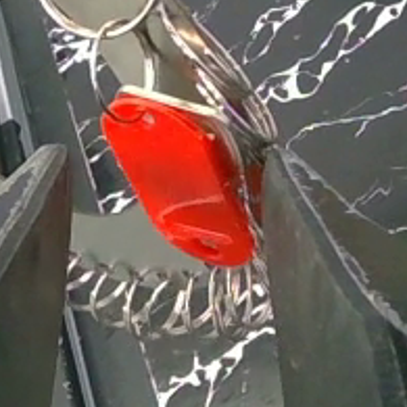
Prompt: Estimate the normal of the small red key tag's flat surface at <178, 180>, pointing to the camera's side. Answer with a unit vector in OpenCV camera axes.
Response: x=-0.33, y=0.70, z=-0.63

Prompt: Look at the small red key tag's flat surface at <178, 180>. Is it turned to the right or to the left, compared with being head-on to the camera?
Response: left

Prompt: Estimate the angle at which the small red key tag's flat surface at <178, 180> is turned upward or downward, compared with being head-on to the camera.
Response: 47 degrees down

